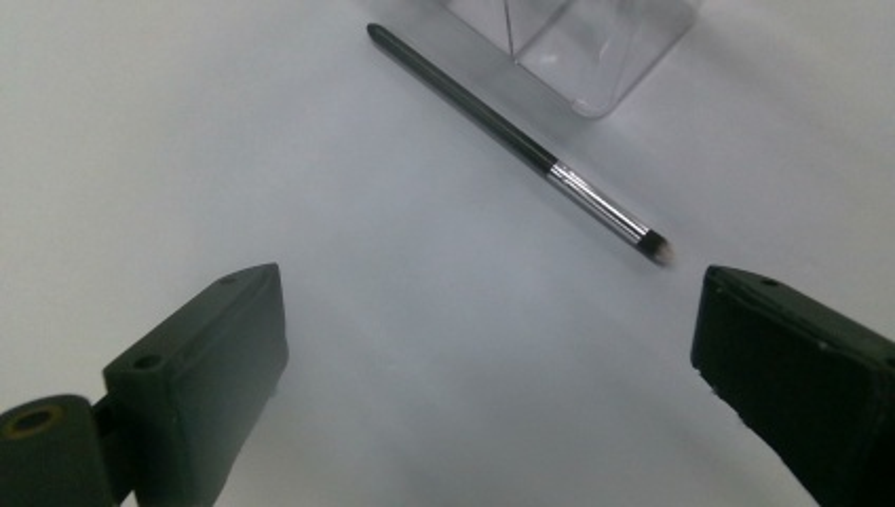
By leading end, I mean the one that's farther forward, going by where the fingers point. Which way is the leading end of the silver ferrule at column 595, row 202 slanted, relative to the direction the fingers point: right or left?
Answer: left
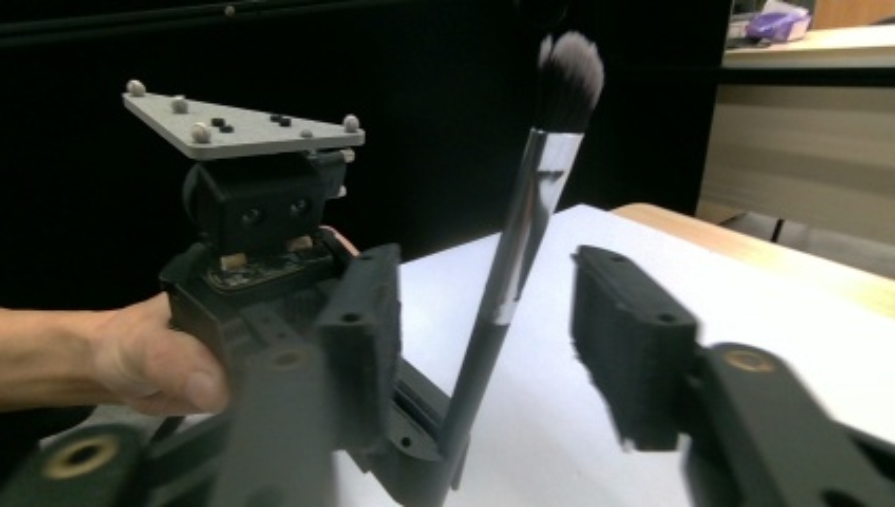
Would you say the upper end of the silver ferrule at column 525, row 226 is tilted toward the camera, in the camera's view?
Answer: yes
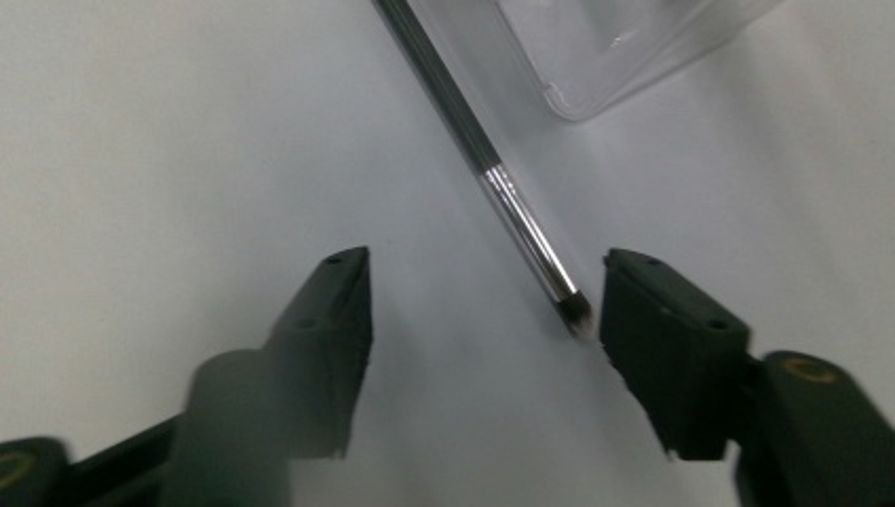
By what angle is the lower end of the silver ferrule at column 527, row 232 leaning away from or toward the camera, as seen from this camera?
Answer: away by 2°
